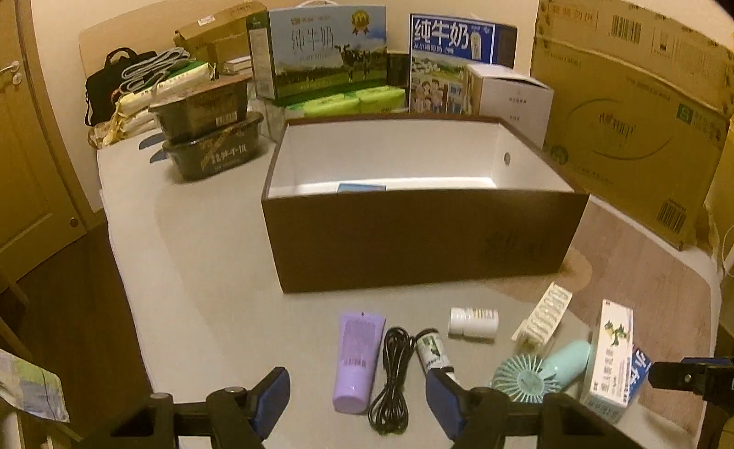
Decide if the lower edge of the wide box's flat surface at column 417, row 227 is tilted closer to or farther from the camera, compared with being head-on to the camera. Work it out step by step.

Normal (right, down, forward): [0.11, 0.58, -0.81]
Result: farther

